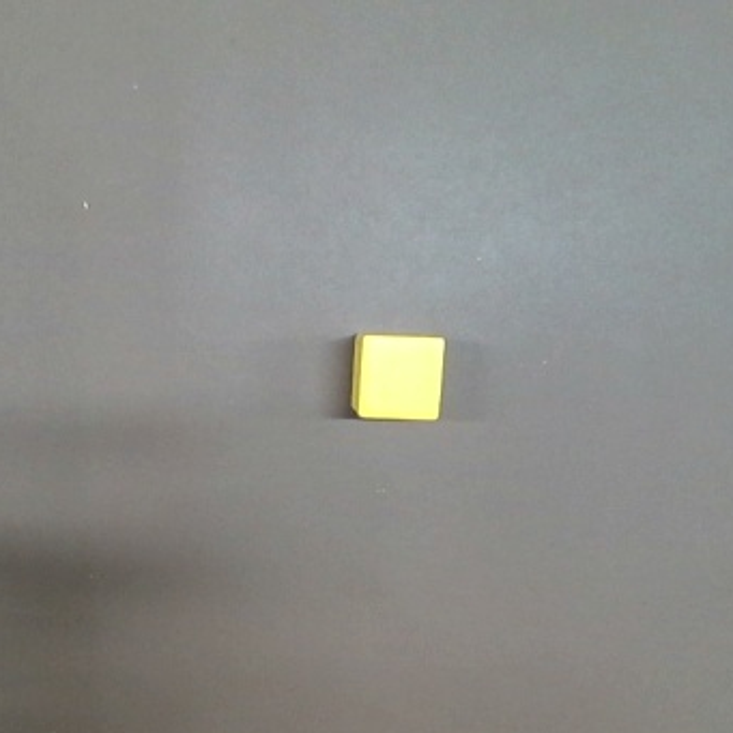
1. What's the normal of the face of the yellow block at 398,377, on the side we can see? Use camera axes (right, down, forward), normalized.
[0.09, 0.03, -1.00]
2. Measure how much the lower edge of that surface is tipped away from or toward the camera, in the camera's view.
2° away
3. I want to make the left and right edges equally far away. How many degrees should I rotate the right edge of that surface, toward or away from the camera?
turn it 8° toward the camera
